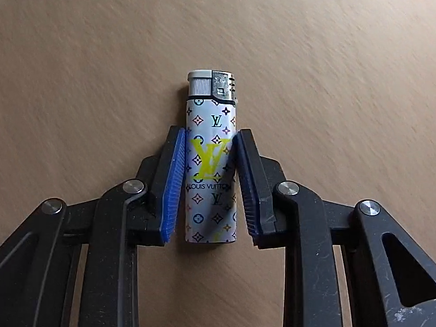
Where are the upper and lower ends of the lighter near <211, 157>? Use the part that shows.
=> <210, 70> and <211, 243>
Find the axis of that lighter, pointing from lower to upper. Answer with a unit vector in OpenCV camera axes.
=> [-0.01, -1.00, 0.02]
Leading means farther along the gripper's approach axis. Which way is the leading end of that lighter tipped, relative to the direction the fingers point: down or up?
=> up
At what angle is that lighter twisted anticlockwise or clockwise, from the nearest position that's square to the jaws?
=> 0 degrees
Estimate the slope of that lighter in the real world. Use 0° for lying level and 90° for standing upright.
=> 1 degree
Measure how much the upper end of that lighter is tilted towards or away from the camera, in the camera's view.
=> 3 degrees away
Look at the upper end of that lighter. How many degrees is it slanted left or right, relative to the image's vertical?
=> 0 degrees
